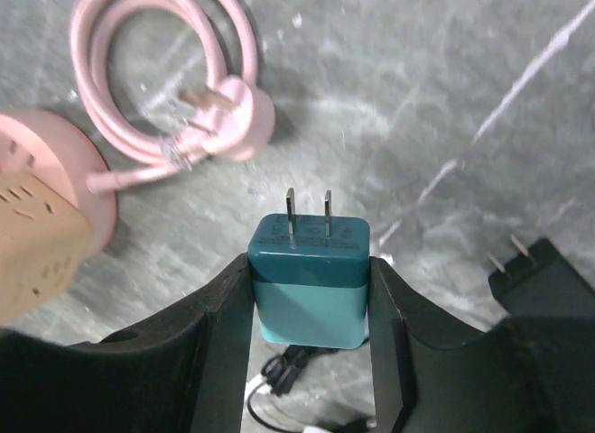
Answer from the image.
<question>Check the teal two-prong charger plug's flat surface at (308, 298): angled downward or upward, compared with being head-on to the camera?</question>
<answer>Downward</answer>
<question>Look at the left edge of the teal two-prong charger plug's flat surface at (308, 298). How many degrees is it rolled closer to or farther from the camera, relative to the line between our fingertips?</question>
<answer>7 deg farther from the camera</answer>
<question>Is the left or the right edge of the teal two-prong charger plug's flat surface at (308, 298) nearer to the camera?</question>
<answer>The right edge</answer>
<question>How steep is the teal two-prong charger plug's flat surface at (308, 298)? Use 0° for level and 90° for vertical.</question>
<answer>17 deg</answer>
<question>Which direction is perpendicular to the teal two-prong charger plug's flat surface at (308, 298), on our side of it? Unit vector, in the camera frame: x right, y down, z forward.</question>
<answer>(-0.19, 0.55, -0.82)</answer>
